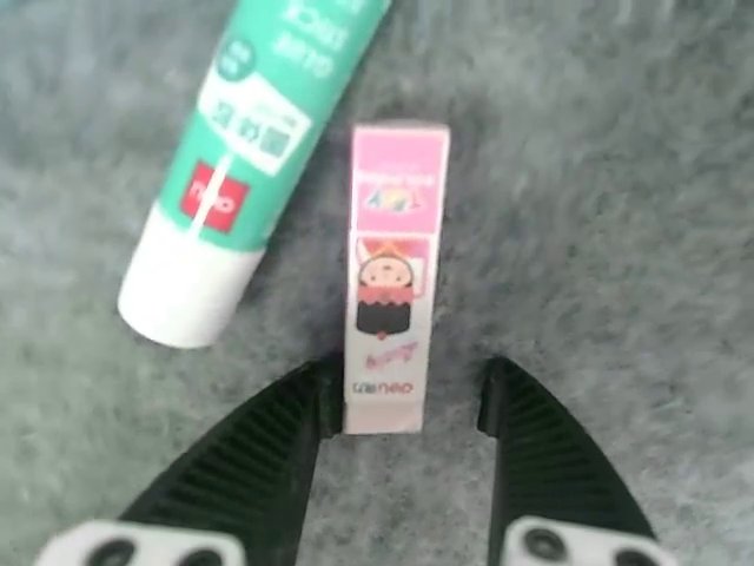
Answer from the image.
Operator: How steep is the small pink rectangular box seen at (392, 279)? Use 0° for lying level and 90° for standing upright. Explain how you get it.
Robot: Ends: upper (401, 121); lower (382, 436)
Axis, lower to upper (right, down, forward): [0.04, -0.91, -0.41]
Up: [0.04, 0.38, -0.92]
Result: 2 degrees.
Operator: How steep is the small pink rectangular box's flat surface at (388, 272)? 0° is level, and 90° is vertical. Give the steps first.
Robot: Normal (right, down, forward): [0.07, 0.41, -0.91]
Up: [0.04, 0.38, -0.92]
Result: 3 degrees.
